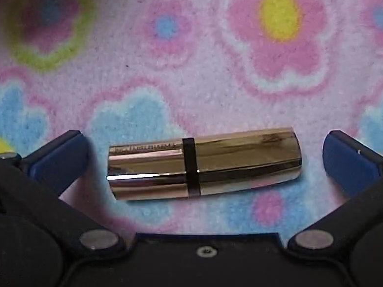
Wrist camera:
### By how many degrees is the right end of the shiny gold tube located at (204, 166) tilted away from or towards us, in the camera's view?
4 deg away

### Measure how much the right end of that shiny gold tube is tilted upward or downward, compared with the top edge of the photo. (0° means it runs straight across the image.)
8 deg up

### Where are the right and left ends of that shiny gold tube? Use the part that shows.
(300, 150) and (107, 177)

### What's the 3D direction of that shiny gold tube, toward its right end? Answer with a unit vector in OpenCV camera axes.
x=0.99, y=-0.13, z=0.03

